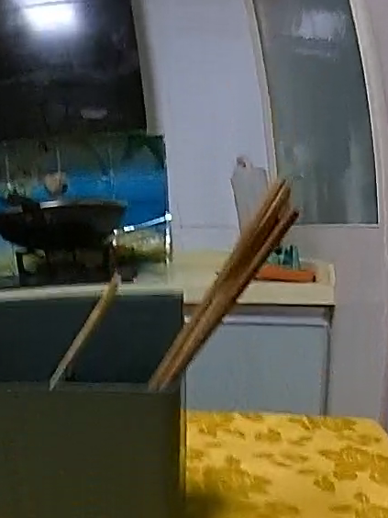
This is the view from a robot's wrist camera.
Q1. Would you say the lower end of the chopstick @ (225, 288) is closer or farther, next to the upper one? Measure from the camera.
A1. closer

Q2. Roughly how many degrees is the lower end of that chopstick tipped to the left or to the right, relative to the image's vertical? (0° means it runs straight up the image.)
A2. left by 33°

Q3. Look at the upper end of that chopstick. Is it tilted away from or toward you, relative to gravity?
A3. away

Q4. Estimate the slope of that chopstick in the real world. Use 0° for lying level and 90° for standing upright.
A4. 51°

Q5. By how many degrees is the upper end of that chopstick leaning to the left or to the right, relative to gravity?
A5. right by 35°

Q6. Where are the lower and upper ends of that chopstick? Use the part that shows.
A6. (156, 391) and (291, 186)

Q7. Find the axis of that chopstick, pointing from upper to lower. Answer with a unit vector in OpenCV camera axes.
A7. x=-0.54, y=0.81, z=-0.24

